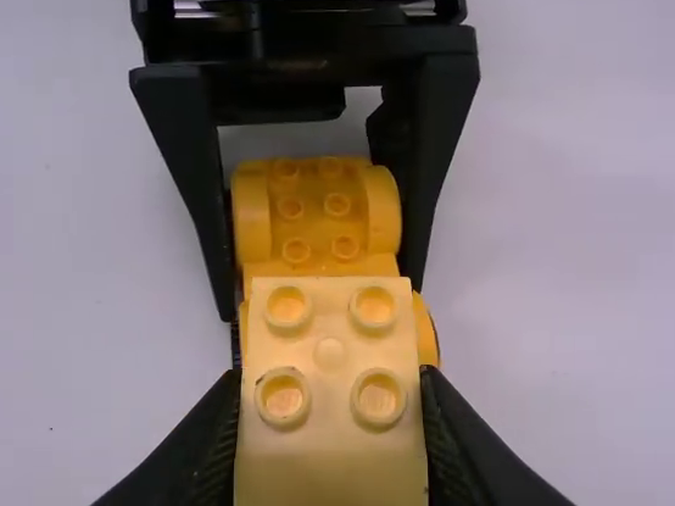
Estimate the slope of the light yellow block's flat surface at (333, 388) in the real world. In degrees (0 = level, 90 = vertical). 2 degrees
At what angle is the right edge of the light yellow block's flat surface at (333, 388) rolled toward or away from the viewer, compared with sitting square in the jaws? away by 4 degrees
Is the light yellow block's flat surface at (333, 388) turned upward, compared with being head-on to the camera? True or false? true
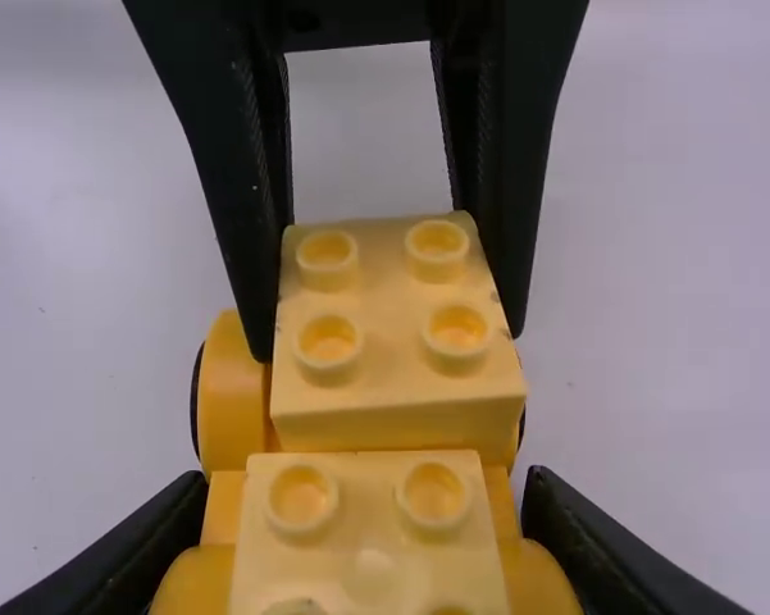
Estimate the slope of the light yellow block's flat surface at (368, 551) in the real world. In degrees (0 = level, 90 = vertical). 2 degrees
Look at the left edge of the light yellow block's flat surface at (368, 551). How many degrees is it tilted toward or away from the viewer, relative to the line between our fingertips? away by 1 degree
